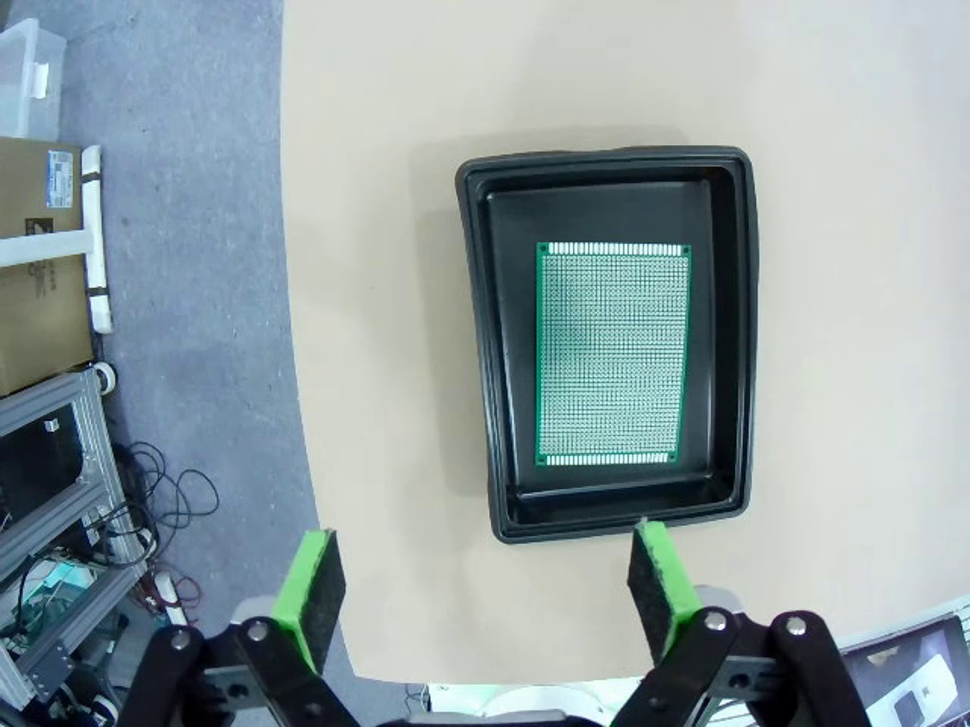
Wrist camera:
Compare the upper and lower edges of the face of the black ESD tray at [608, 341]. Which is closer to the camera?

upper

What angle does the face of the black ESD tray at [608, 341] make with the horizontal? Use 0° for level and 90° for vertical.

1°

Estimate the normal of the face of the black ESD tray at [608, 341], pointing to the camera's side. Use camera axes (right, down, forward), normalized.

[-0.04, 0.26, -0.96]

